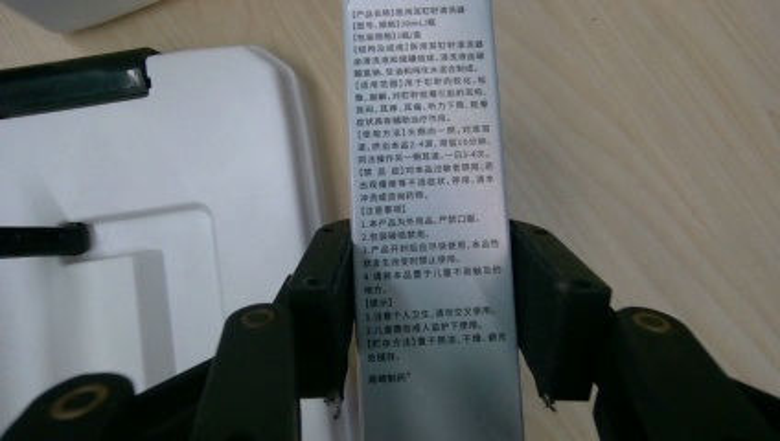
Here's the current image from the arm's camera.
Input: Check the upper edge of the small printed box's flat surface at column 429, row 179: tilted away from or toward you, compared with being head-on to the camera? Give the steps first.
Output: Normal (right, down, forward): (0.00, -0.09, -1.00)
Result: away from me
